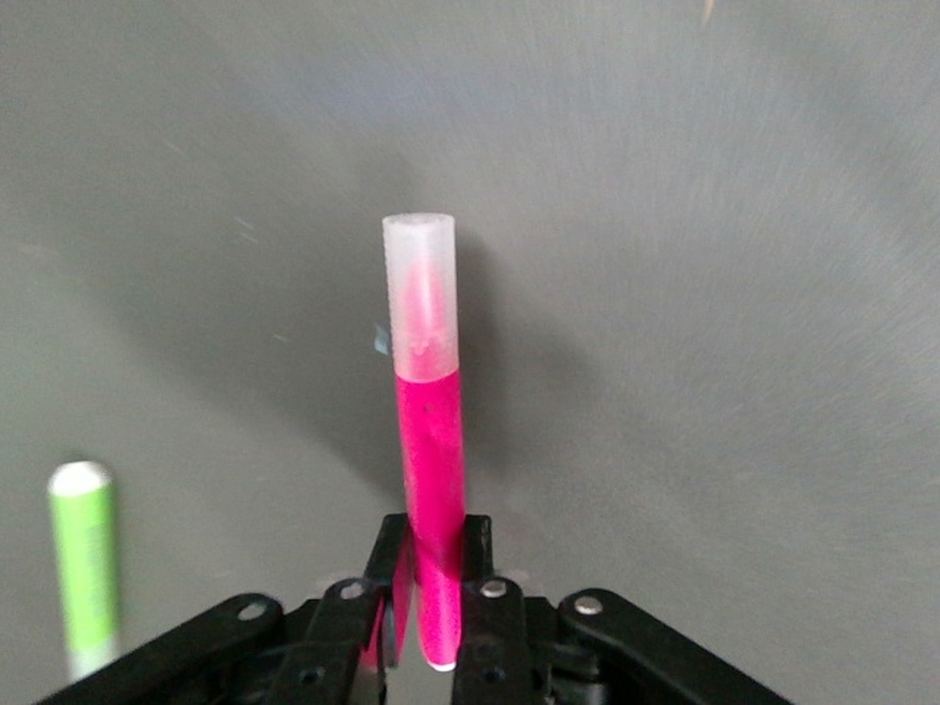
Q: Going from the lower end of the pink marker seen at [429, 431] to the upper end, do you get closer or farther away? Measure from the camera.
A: Closer
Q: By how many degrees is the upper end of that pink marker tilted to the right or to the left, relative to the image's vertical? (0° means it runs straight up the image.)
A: To the left by 4 degrees
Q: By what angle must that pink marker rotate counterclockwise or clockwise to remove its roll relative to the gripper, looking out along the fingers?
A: Turn it clockwise by 1 degree
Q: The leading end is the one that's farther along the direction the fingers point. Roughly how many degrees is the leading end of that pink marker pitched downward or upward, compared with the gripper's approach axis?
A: Downward by 74 degrees
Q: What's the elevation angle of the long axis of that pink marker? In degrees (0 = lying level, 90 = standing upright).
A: 2 degrees
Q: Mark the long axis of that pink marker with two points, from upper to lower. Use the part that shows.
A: [415, 213] and [445, 669]
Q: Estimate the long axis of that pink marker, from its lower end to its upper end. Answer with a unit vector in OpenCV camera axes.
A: [-0.03, -0.94, -0.35]
